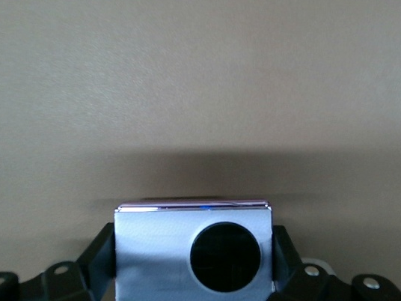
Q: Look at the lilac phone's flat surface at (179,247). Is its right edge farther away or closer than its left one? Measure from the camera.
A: Closer
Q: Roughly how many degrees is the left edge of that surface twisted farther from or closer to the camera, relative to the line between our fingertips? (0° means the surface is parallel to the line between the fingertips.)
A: Farther by 1°
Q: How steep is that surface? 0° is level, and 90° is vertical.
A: 8°
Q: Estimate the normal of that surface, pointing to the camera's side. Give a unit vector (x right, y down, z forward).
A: [-0.08, 0.04, -1.00]
